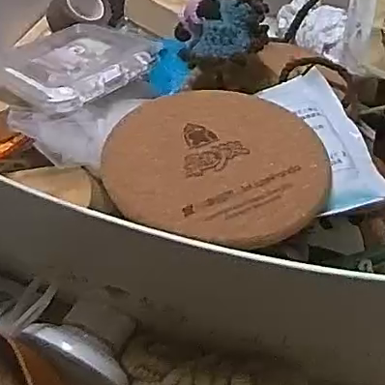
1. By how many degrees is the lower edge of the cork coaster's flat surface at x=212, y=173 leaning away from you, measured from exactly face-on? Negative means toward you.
-43
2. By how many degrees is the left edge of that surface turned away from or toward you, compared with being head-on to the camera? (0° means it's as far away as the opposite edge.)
4 degrees toward.
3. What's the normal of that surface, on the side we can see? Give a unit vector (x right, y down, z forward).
[0.04, -0.66, -0.75]
